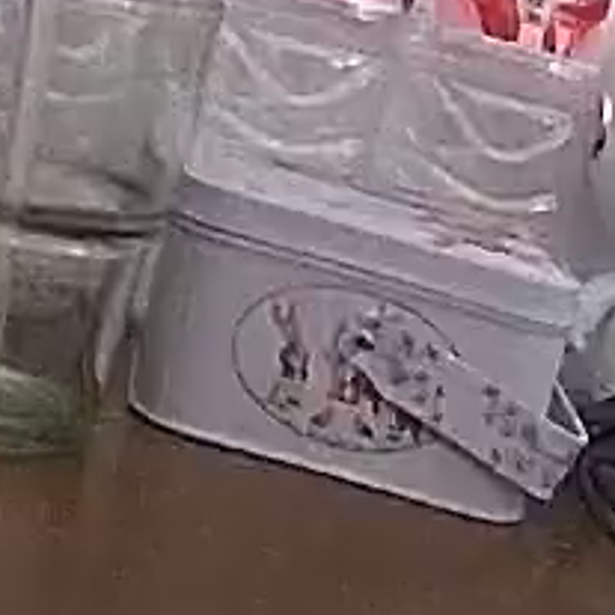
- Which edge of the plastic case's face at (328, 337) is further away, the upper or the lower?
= lower
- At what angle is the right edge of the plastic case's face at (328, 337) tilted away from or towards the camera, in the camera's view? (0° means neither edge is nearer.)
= away by 4 degrees
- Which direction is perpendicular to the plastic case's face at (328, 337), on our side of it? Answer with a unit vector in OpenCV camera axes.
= x=0.06, y=0.20, z=-0.98
